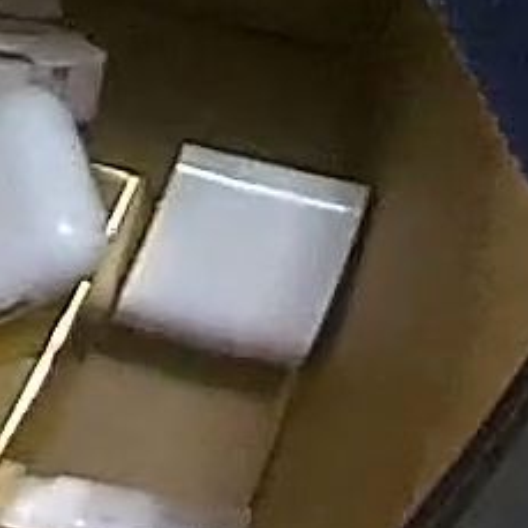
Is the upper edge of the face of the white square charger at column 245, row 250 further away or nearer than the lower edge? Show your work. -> Normal (right, down, forward): x=0.19, y=-0.25, z=-0.95
Result: Further away
